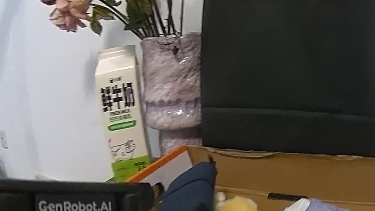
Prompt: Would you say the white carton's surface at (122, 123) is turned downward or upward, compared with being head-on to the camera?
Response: downward

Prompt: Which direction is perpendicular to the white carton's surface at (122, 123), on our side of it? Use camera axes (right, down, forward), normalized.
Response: (0.06, 0.15, -0.99)

